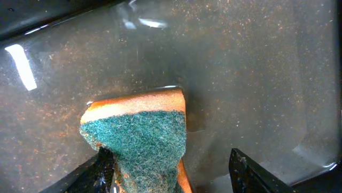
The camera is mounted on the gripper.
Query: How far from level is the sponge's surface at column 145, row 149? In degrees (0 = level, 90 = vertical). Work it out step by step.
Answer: Normal (right, down, forward): x=0.06, y=0.35, z=-0.93
Up: x=0.12, y=0.26, z=-0.96
Result: 7°
